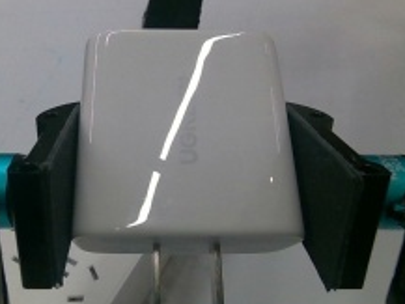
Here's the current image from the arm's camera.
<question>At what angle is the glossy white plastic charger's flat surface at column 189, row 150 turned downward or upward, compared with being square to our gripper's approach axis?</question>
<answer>43 degrees up</answer>
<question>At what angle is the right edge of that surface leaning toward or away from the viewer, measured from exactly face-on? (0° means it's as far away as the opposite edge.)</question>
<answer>5 degrees away</answer>
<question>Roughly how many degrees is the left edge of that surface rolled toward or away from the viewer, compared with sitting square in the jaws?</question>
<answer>1 degree away</answer>
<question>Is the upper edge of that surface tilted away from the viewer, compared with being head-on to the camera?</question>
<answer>Yes</answer>
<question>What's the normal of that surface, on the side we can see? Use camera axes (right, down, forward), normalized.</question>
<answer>(0.12, -0.37, -0.92)</answer>
